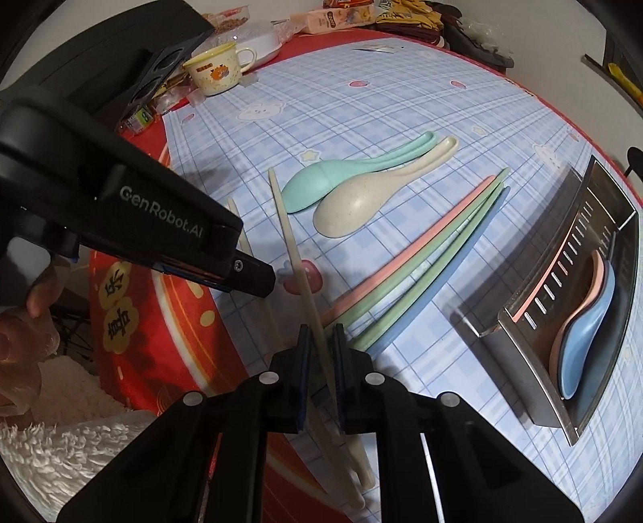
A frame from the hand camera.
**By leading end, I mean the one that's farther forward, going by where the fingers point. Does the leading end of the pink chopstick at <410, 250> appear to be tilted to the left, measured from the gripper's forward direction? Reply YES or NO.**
NO

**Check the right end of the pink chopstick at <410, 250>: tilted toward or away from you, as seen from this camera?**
Away

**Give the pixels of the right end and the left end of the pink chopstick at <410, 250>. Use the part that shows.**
<494, 175> and <321, 322>

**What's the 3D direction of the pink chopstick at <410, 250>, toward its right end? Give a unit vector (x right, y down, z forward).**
x=0.80, y=-0.58, z=0.17

